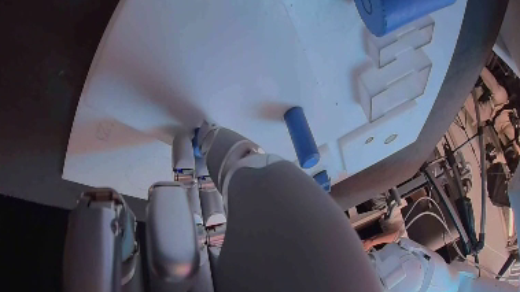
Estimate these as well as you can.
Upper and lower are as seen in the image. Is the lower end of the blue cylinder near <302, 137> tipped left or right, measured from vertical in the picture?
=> right
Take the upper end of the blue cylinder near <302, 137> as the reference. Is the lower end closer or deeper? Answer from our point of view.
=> closer
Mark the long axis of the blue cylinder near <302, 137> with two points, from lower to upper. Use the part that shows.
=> <312, 166> and <291, 108>
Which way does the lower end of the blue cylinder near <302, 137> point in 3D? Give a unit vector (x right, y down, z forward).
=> (0.25, 0.79, -0.56)
